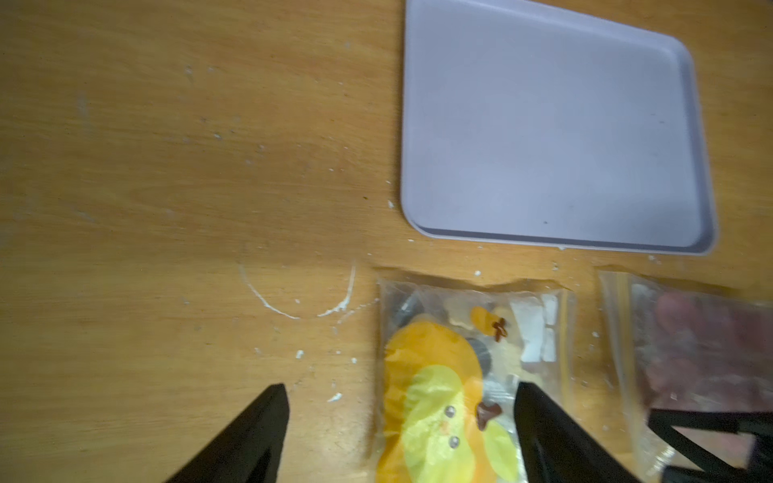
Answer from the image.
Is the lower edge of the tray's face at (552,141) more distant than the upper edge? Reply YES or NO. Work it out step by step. Normal (right, down, forward): x=0.16, y=-0.15, z=-0.98
Result: NO
